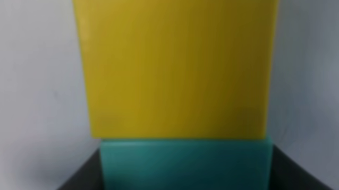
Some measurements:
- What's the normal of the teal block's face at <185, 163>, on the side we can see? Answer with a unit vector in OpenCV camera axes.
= [-0.03, 0.43, -0.90]
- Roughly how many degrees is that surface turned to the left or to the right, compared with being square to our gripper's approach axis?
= 2° left
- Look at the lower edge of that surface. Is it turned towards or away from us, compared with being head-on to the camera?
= away
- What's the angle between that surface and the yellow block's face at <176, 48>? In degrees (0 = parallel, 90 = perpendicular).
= 1°
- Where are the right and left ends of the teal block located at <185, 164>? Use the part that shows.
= <274, 164> and <99, 166>
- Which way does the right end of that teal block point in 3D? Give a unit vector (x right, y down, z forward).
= [1.00, -0.02, -0.04]
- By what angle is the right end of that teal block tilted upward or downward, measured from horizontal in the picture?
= 1° up
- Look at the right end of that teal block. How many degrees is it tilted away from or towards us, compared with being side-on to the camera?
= 0°
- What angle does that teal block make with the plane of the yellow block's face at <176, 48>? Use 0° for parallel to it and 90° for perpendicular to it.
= 1°
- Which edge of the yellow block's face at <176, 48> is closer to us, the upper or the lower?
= upper
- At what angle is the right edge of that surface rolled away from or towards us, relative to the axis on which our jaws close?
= 1° towards
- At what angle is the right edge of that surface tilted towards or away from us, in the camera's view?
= 0°
